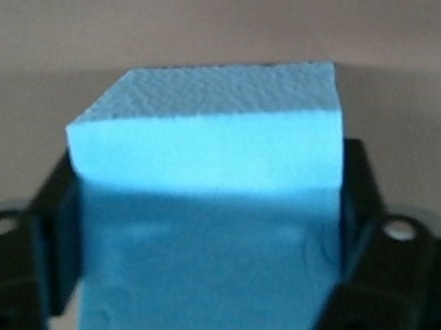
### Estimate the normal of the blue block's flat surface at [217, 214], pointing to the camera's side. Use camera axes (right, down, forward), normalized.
x=-0.11, y=0.30, z=-0.95

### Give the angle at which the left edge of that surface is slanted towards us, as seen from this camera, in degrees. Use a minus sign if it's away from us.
-7

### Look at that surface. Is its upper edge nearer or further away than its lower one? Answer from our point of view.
nearer

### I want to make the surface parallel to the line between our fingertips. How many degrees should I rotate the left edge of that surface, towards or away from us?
turn it 3 degrees towards us

